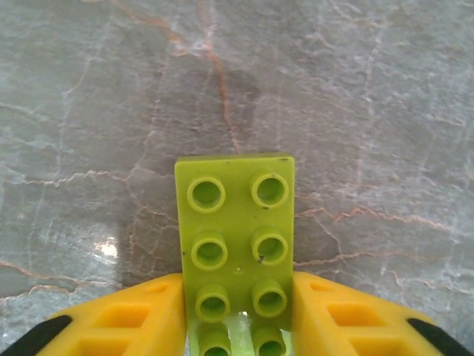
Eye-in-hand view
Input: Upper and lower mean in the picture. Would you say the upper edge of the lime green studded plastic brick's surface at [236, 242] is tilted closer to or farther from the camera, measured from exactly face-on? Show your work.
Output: Normal (right, down, forward): [0.08, 0.19, -0.98]
Result: closer to the camera
